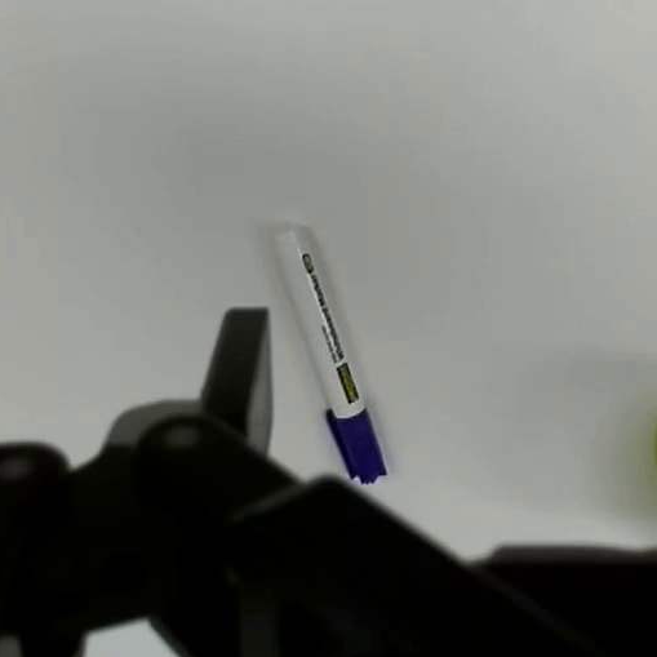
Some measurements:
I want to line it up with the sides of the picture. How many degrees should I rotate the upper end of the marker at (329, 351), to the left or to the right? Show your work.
Ends: upper (290, 225); lower (370, 482)
Result: turn it 17° to the right
